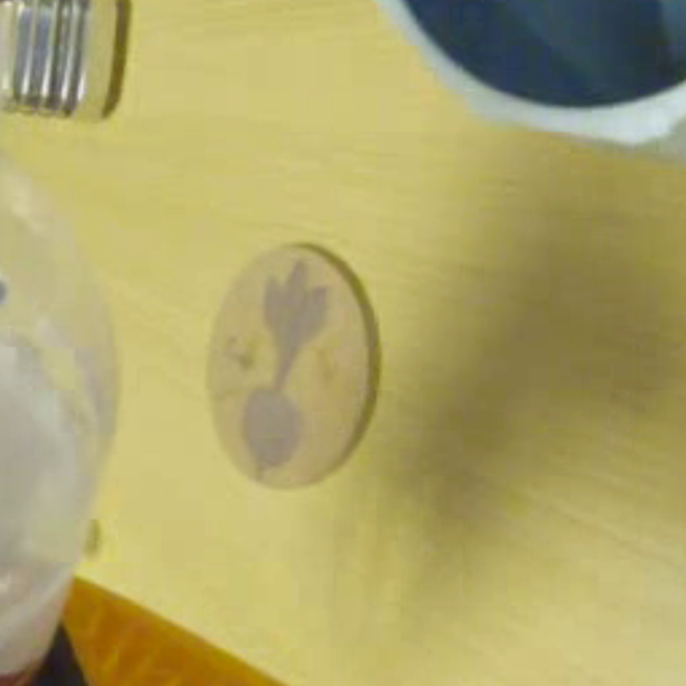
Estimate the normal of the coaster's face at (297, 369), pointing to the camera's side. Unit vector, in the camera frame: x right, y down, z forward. (-0.74, 0.07, -0.67)
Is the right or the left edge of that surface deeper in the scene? Left
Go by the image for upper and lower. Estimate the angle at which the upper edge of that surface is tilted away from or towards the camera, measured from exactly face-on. 8 deg towards
